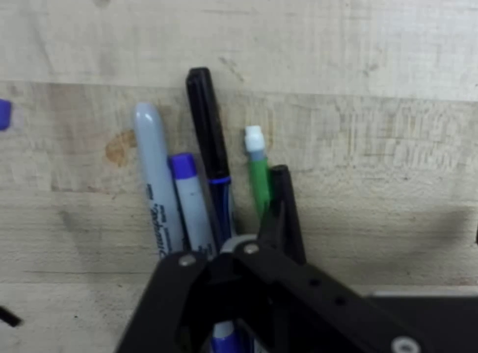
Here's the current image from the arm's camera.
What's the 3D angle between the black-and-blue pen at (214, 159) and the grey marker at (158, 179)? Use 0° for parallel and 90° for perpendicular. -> 5 deg.
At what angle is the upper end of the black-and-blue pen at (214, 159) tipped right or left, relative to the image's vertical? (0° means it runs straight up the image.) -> 12 deg left.
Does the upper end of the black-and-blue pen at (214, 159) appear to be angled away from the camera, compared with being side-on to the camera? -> Nope.
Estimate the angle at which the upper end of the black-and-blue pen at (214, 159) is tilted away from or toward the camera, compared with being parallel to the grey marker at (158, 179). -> 4 deg toward.
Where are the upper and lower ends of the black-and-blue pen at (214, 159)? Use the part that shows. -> (195, 67) and (231, 245)
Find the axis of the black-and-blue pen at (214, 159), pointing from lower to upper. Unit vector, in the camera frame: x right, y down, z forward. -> x=-0.17, y=-0.95, z=-0.27
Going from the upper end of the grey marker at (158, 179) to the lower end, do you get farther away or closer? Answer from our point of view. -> Farther away.
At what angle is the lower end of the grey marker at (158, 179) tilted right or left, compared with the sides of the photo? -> 10 deg right.
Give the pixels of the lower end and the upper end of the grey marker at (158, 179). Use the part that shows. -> (172, 255) and (145, 102)
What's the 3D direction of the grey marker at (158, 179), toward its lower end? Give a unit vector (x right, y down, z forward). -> x=0.12, y=0.97, z=0.20
